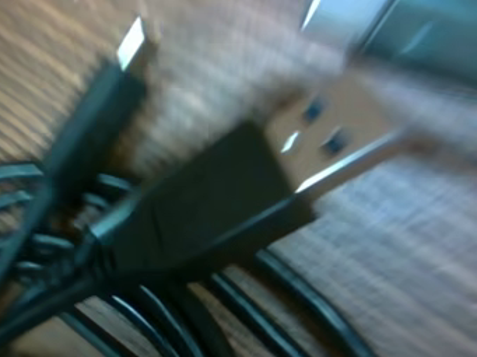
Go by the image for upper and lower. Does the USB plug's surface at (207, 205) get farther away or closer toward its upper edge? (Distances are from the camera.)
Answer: Farther away
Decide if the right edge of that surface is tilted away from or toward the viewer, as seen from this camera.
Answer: Toward
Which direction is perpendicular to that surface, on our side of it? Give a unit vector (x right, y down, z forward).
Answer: x=-0.18, y=-0.35, z=-0.92
